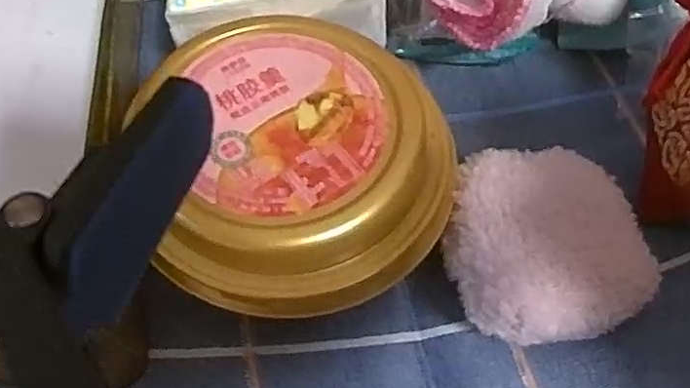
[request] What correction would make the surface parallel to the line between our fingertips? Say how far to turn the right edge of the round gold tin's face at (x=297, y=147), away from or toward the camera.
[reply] turn it toward the camera by 6 degrees
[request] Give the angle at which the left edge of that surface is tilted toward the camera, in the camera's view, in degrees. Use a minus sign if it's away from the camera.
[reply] -5
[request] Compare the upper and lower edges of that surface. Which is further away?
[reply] upper
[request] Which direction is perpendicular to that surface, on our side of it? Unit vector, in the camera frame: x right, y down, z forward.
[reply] (-0.01, -0.48, -0.88)
